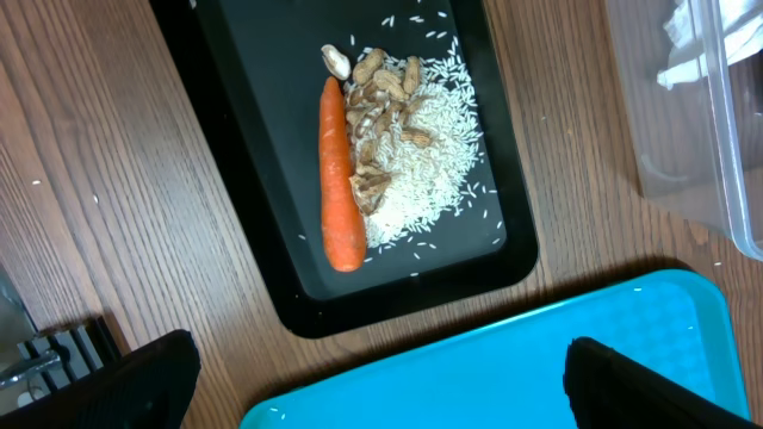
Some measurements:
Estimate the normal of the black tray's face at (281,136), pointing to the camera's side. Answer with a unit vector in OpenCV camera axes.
x=-0.03, y=0.24, z=-0.97
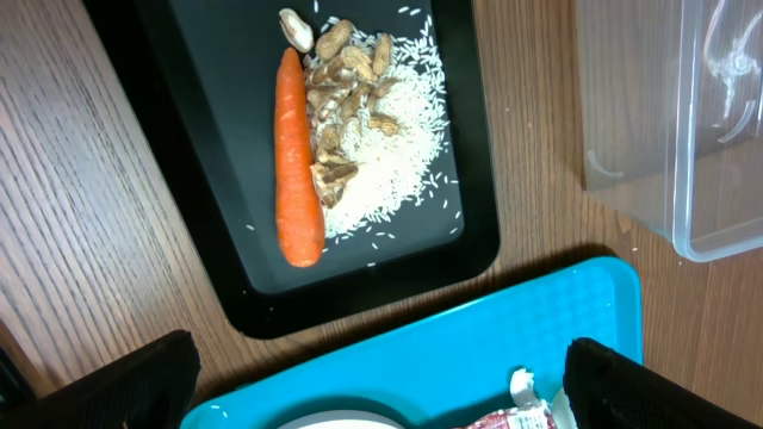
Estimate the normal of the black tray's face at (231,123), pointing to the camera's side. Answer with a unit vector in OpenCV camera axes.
x=0.18, y=0.34, z=-0.92
